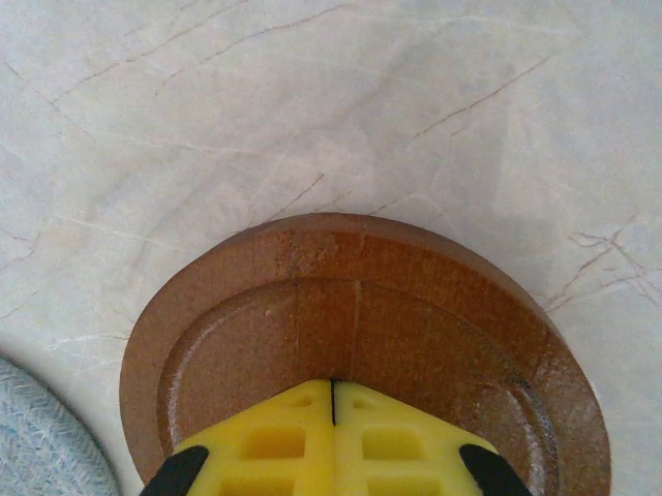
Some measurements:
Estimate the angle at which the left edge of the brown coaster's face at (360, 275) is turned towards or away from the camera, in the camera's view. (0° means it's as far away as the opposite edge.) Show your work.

Normal (right, down, forward): x=-0.14, y=0.37, z=-0.92
Result: 5 degrees away

